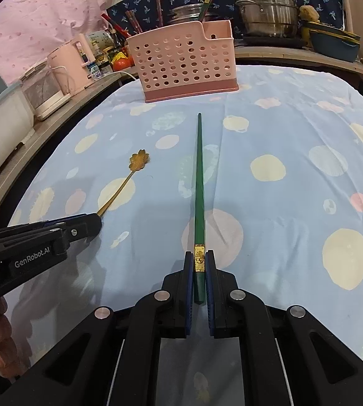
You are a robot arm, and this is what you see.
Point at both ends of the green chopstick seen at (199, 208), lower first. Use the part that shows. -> (199, 304) and (199, 113)
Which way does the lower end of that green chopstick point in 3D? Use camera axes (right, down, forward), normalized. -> (-0.06, 0.78, -0.62)
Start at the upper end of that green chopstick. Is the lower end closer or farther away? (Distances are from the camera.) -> Closer.
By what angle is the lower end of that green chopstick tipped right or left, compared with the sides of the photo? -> 0°.
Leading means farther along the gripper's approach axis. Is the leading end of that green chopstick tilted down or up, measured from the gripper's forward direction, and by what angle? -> Up by 38°.
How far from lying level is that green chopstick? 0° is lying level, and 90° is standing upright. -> 1°.
